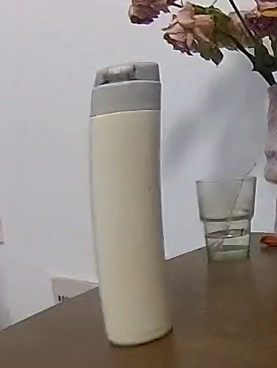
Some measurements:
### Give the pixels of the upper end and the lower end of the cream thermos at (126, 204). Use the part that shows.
(132, 62) and (137, 346)

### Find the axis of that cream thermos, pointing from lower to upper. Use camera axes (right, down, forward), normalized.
[-0.04, -1.00, -0.08]

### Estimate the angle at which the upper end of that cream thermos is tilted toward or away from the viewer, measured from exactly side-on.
7 deg toward the viewer

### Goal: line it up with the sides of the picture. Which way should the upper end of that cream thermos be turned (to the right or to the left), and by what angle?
turn it 1 deg to the right

